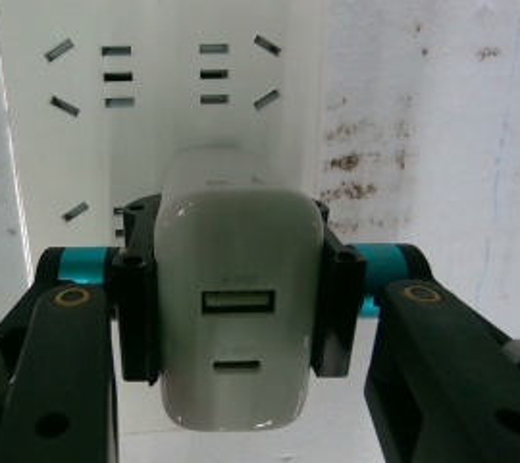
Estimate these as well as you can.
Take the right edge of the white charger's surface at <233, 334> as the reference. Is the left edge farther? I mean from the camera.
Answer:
no
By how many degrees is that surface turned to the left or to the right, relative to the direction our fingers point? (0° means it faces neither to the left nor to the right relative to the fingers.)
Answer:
3 degrees right
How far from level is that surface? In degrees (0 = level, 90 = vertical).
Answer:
3 degrees
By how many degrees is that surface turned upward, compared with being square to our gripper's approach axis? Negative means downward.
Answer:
0
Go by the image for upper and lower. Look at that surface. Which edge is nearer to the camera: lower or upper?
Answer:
upper
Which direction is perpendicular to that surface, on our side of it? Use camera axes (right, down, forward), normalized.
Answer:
x=0.24, y=0.31, z=-0.92
